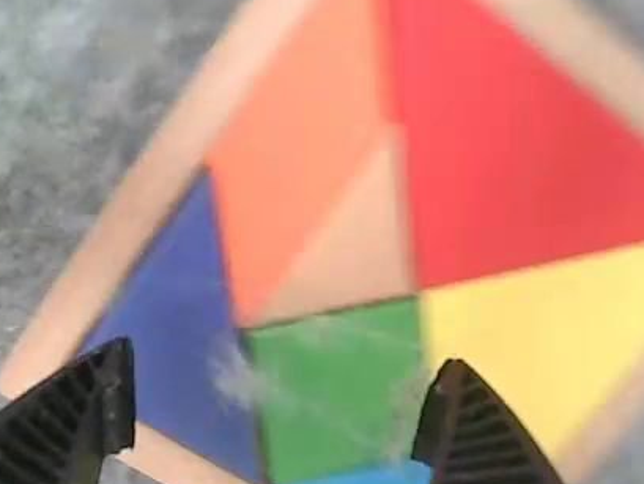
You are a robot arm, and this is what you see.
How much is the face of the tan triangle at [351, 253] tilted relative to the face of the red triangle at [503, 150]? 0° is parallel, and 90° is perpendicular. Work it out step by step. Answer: Normal (right, down, forward): [0.22, 0.25, -0.94]
Other normal: [0.29, 0.22, -0.93]
Result: 4 degrees.
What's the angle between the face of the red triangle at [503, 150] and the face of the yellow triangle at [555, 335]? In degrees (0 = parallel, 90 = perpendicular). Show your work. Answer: Normal (right, down, forward): [0.29, 0.22, -0.93]
Other normal: [0.28, 0.22, -0.93]
Result: 0 degrees.
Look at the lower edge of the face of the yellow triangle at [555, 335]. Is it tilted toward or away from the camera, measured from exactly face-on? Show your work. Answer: Normal (right, down, forward): [0.28, 0.22, -0.93]
Result: Away.
